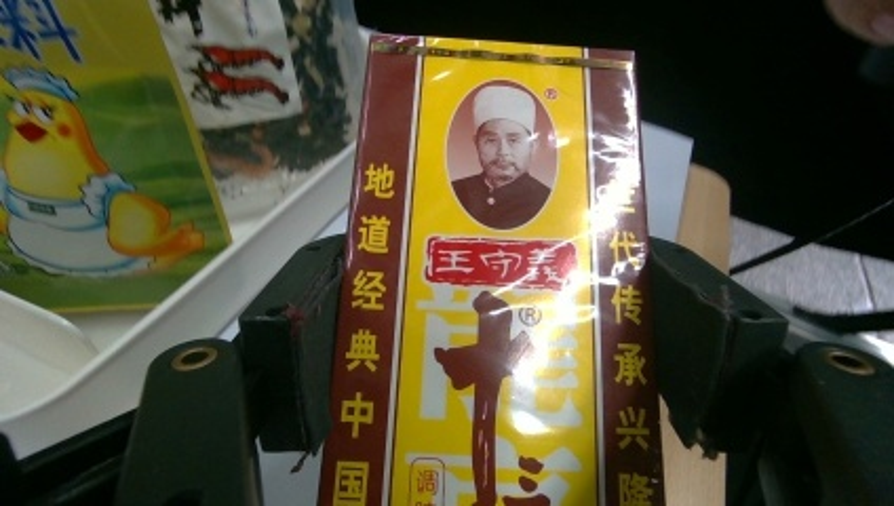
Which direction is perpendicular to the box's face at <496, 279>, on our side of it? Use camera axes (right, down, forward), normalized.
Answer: [0.05, -0.26, -0.96]
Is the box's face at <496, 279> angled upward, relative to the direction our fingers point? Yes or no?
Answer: yes
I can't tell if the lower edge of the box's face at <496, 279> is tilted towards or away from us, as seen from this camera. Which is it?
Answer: towards
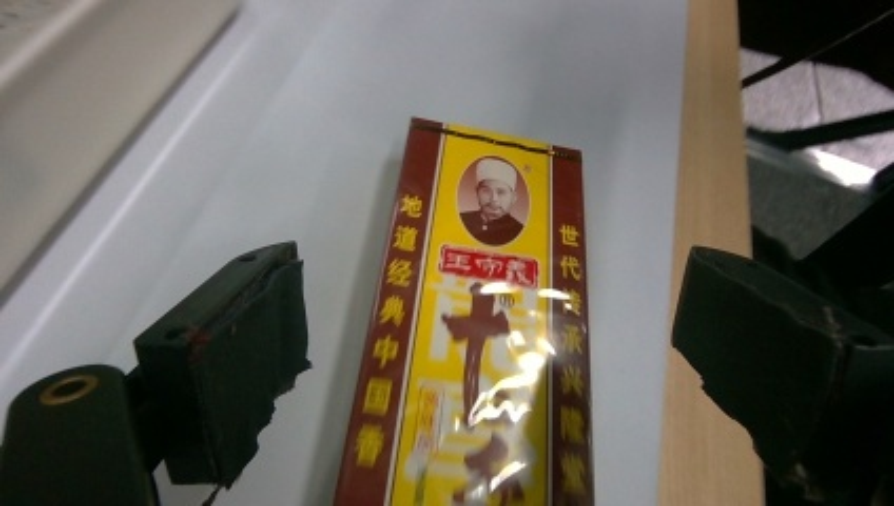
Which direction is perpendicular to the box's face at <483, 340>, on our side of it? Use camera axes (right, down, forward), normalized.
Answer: [0.15, -0.47, -0.87]
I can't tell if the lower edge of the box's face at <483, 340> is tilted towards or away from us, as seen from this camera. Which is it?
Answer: towards
